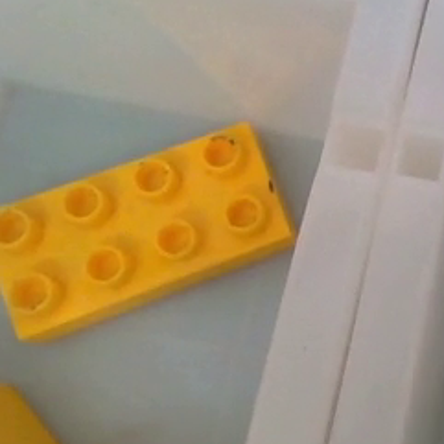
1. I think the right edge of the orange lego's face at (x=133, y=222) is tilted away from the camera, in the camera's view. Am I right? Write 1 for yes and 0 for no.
0
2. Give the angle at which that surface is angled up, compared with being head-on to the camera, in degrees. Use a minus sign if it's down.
15
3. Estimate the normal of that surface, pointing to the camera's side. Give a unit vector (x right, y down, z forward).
(-0.31, -0.23, -0.92)
